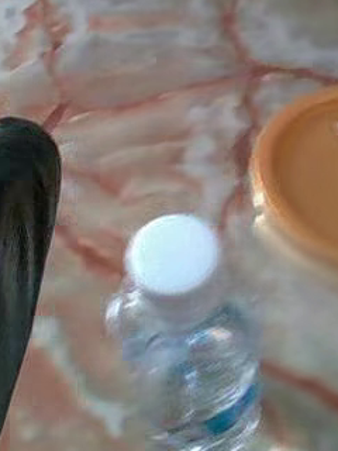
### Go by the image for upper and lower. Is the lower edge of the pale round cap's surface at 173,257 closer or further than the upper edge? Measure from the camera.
Closer.

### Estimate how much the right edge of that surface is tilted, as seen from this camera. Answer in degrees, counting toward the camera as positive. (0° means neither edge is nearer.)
5

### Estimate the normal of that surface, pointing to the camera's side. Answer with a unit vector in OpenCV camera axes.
[-0.09, -0.56, -0.82]

